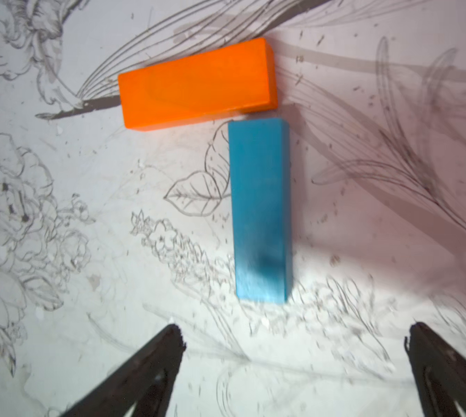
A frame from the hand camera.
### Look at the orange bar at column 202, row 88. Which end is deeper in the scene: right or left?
left

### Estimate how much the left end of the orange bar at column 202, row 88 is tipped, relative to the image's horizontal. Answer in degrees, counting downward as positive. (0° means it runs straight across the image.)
12

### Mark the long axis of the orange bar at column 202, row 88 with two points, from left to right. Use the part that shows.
column 116, row 107 and column 276, row 72

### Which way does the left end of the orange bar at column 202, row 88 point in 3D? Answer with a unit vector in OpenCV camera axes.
x=-0.88, y=0.06, z=0.48

